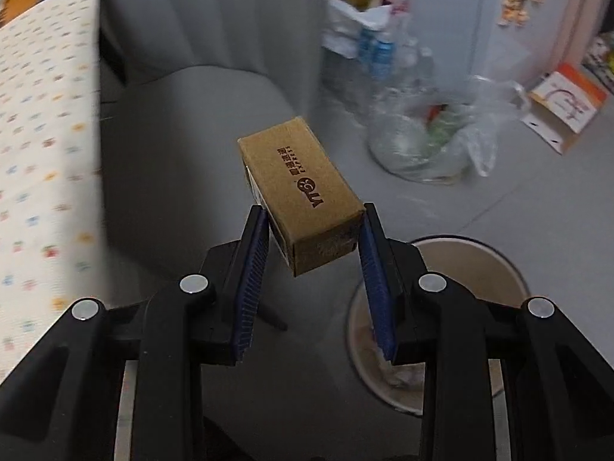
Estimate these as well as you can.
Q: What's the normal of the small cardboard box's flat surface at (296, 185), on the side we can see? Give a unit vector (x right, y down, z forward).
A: [-0.05, -0.39, -0.92]
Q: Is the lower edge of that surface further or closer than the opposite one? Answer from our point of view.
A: Closer
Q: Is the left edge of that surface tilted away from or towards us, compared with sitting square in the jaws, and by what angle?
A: Away from us by 3 deg
